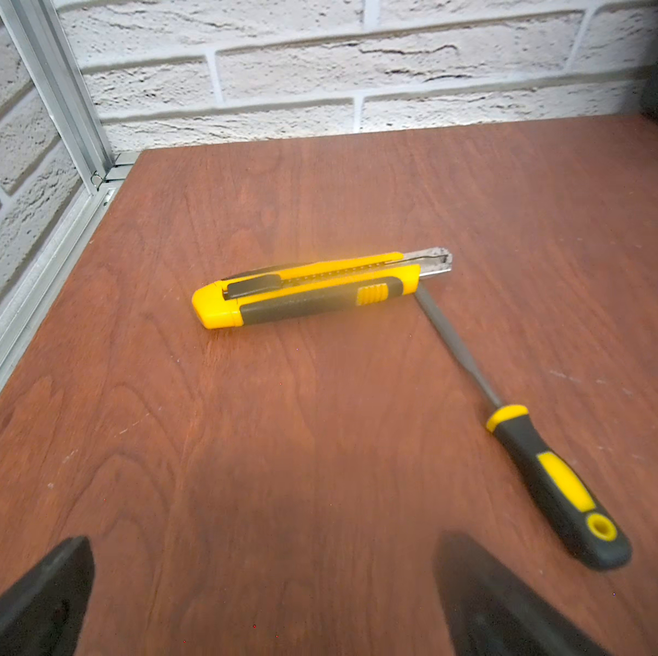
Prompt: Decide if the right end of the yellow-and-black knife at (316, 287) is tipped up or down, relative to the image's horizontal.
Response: Up.

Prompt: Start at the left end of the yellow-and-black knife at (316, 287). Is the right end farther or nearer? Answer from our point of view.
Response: Farther.

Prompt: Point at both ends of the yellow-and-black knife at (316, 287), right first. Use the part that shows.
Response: (452, 265) and (193, 307)

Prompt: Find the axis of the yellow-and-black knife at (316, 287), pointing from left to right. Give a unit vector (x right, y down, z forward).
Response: x=0.97, y=-0.15, z=0.19

